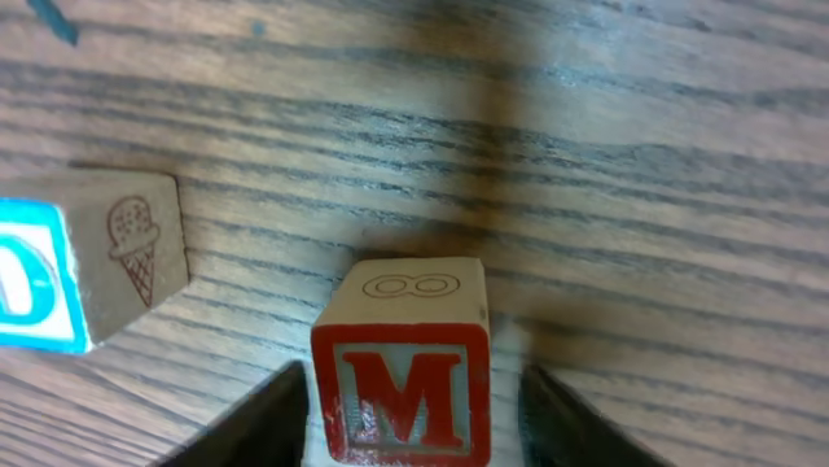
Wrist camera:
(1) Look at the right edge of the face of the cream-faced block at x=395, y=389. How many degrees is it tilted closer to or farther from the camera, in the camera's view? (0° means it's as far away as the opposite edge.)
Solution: 7 degrees closer to the camera
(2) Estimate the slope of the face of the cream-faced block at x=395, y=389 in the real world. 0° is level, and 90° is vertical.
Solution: 7 degrees
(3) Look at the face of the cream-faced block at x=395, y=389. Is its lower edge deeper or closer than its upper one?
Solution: deeper
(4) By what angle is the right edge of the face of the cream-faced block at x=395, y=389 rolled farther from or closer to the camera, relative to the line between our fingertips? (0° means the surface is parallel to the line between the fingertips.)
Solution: 3 degrees closer to the camera
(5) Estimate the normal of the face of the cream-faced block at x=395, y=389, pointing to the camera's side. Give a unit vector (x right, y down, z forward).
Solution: [-0.06, 0.21, -0.98]
